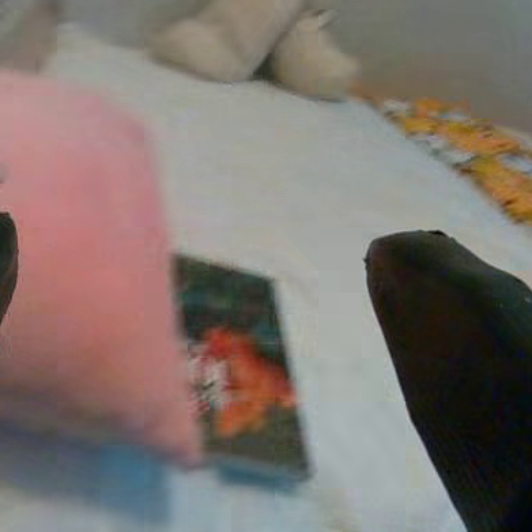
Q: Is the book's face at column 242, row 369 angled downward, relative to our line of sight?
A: no
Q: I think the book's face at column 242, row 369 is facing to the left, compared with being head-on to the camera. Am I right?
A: no
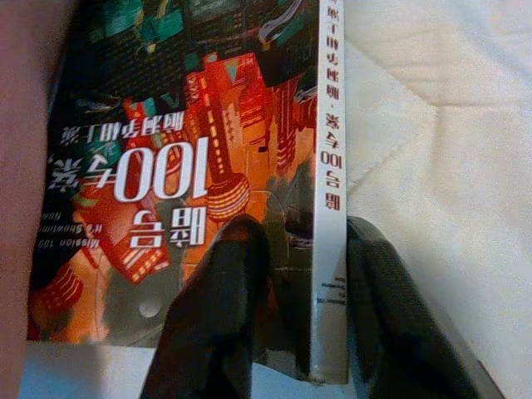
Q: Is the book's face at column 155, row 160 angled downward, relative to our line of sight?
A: no
